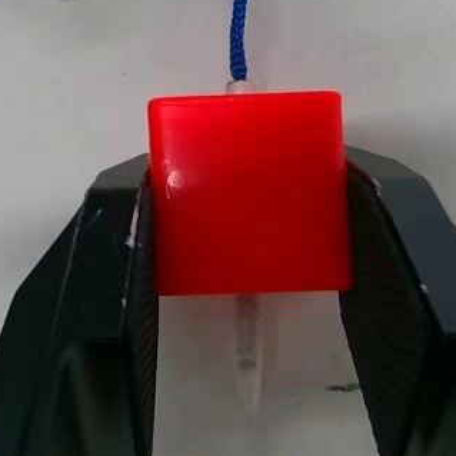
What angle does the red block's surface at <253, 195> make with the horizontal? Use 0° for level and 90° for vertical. 7°
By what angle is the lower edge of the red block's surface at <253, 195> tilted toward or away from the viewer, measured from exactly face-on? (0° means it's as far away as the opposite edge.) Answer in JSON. {"direction": "away", "degrees": 1}
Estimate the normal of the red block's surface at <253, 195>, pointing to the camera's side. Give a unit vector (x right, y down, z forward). [-0.03, 0.07, -1.00]
